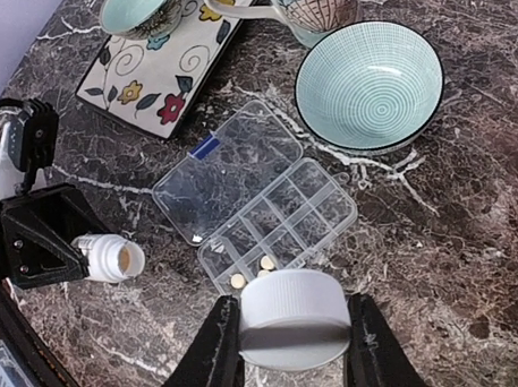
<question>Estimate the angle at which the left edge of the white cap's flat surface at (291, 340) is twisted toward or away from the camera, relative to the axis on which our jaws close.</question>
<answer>5 degrees toward the camera</answer>
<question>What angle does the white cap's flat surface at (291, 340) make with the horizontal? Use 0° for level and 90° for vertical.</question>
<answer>59 degrees</answer>
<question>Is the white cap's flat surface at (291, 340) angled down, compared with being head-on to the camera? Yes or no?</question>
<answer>yes</answer>
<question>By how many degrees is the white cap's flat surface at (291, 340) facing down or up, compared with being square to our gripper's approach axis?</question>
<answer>1 degree down</answer>
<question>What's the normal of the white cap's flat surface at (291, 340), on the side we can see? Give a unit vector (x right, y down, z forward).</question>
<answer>x=0.02, y=0.61, z=-0.80</answer>
